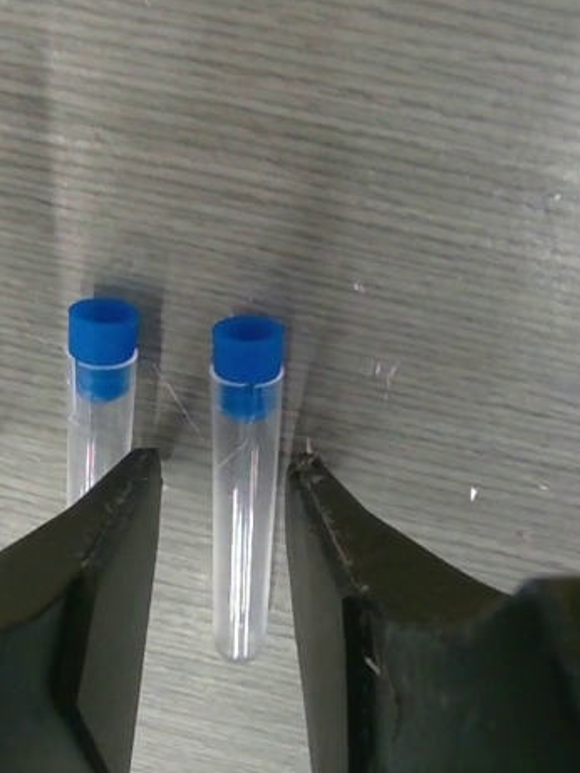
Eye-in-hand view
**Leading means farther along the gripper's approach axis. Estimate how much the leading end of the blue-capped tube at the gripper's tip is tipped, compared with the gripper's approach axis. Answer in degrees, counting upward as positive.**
72

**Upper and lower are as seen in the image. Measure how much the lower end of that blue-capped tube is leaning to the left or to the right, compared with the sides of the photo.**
2° to the left.

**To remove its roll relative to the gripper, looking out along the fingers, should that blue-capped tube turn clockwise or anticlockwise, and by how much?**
Turn it 1° anticlockwise.

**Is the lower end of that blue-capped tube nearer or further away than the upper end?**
Further away.

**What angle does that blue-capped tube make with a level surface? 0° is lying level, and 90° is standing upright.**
4°.

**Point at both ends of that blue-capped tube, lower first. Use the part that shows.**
(239, 661) and (248, 315)

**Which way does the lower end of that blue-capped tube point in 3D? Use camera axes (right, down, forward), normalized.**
x=-0.05, y=0.84, z=0.54

